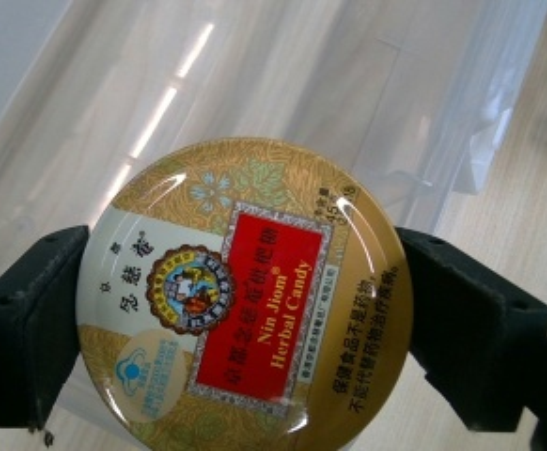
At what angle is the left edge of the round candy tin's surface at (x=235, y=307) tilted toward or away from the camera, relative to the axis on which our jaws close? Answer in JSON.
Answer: {"direction": "away", "degrees": 1}
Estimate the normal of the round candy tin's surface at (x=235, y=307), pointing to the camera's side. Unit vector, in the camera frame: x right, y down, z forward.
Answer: x=0.15, y=-0.03, z=-0.99
